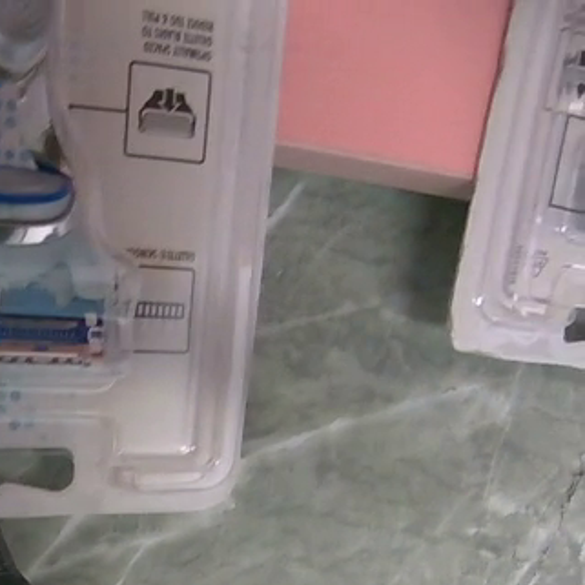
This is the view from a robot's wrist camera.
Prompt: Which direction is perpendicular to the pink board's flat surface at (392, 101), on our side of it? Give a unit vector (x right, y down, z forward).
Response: x=0.58, y=0.01, z=-0.81

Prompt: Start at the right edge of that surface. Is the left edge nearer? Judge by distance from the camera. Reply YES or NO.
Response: YES

